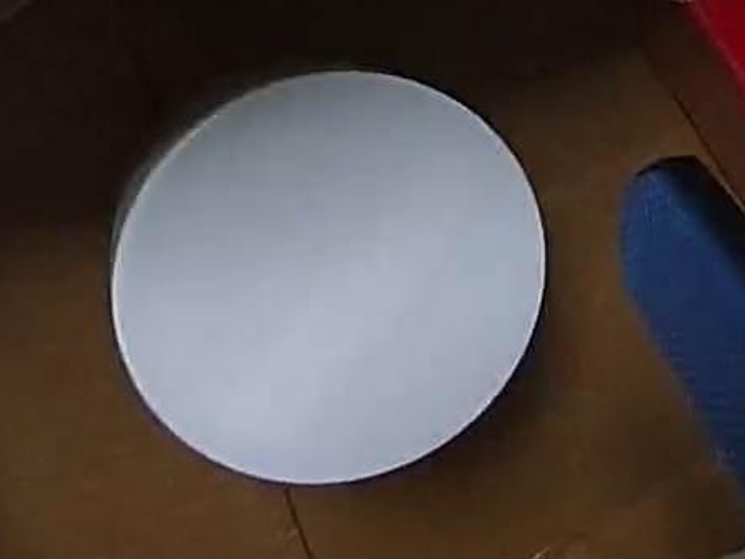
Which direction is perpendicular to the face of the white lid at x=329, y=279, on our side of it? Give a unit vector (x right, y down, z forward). (0.24, 0.28, -0.93)
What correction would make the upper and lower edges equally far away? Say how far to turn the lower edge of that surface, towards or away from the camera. turn it towards the camera by 17 degrees
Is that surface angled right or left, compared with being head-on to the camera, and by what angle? right by 12 degrees
